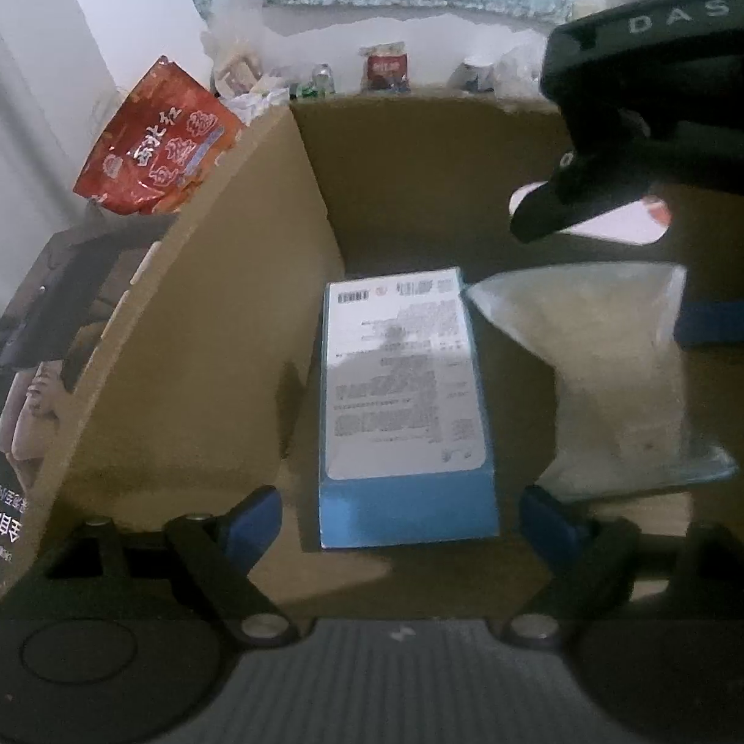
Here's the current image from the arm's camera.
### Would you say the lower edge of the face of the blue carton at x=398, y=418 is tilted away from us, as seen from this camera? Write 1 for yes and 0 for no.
0

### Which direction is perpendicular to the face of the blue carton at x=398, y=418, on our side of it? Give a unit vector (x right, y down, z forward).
[-0.17, -0.49, -0.86]

